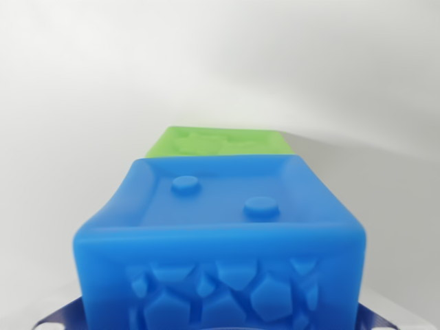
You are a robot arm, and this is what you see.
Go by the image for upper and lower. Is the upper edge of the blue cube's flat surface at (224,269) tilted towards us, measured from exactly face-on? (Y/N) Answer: Y
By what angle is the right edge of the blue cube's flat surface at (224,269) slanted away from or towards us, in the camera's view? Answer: Away by 3 degrees
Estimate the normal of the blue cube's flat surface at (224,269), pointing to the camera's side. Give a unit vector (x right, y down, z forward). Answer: x=0.03, y=0.30, z=-0.95
